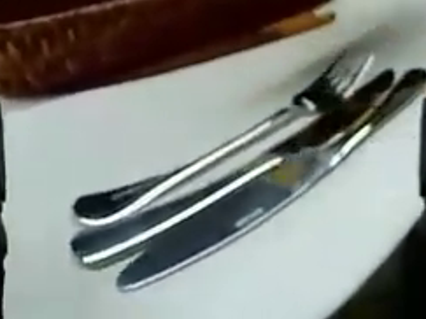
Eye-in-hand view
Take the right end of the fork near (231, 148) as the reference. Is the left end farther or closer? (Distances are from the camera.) Closer
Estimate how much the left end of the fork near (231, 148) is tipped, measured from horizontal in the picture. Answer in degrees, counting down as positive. 29
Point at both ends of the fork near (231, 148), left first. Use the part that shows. (77, 218) and (372, 55)
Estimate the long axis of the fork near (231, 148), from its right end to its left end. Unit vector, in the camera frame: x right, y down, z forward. x=-0.79, y=0.44, z=-0.43
